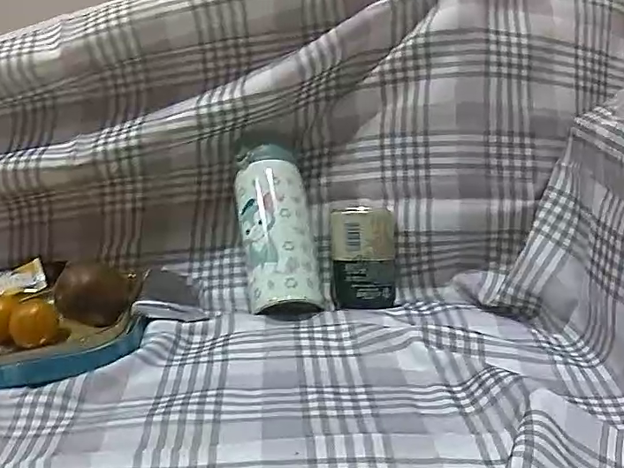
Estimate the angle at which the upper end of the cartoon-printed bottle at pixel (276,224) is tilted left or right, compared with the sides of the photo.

10 degrees left

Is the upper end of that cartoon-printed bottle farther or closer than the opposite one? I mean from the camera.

farther

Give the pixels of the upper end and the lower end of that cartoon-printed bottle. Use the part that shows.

(260,136) and (291,314)

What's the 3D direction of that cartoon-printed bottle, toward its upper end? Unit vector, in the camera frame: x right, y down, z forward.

[-0.15, -0.86, 0.49]

